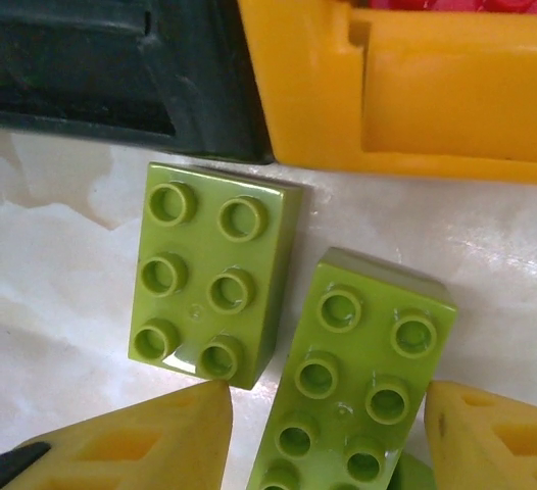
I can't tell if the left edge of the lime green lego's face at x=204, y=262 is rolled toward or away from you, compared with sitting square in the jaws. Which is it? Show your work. Normal (right, down, forward): x=-0.30, y=0.14, z=-0.95
Line between the fingertips: x=0.99, y=0.00, z=-0.14
Result: away
